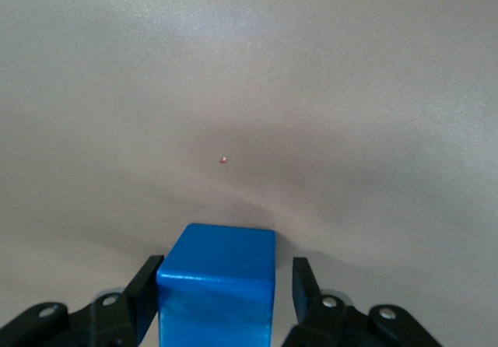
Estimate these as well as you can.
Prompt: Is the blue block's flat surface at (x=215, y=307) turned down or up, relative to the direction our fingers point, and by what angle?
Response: 4 degrees down.

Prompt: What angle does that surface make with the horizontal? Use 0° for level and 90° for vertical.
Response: 3 degrees.

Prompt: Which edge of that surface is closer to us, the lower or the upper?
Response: The upper edge.

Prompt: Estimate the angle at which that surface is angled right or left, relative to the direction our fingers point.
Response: 4 degrees left.

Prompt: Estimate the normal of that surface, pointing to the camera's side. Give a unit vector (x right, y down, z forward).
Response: [-0.06, 0.23, -0.97]

